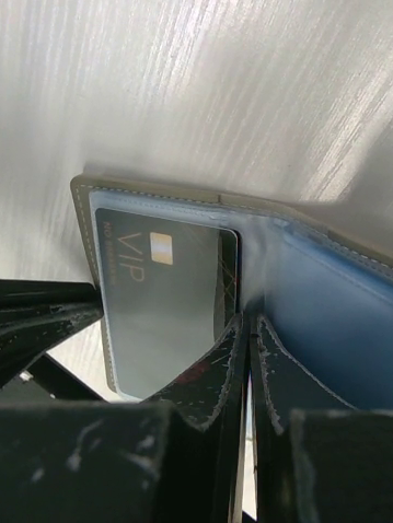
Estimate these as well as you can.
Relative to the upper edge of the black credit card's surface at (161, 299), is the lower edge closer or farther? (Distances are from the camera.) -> Farther.
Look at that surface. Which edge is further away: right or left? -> The left edge.
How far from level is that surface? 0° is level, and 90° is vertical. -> 2°.
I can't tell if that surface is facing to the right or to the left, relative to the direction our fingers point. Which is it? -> To the left.
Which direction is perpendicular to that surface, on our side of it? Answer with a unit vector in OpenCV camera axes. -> [-0.50, 0.39, -0.78]
